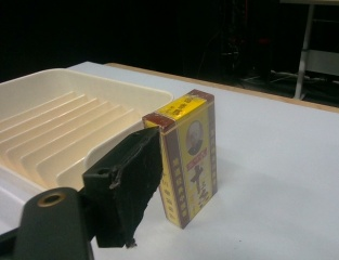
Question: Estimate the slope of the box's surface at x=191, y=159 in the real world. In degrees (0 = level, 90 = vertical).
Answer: 88 degrees

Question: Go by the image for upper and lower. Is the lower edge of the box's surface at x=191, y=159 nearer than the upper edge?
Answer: No

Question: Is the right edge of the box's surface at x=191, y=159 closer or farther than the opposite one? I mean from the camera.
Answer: Farther

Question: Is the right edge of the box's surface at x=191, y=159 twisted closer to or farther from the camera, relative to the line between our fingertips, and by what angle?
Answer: Farther by 55 degrees

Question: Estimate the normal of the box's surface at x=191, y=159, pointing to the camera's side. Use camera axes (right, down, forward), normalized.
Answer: [0.69, 0.33, -0.65]

